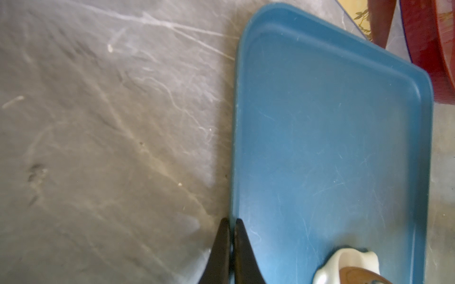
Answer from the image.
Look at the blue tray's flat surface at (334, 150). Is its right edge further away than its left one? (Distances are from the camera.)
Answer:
yes
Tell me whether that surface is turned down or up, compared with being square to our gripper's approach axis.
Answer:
up
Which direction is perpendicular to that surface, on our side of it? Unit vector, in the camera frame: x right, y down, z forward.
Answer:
[0.38, 0.03, -0.93]
